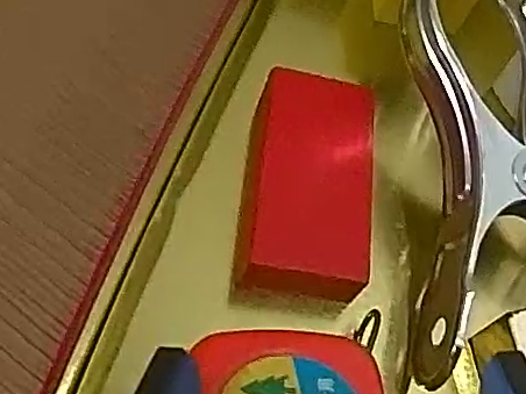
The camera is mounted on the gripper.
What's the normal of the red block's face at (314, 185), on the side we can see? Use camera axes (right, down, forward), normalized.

[0.18, -0.42, -0.89]

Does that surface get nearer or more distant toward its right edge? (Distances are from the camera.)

More distant

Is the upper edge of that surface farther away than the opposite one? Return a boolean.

True

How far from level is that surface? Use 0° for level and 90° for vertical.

3°

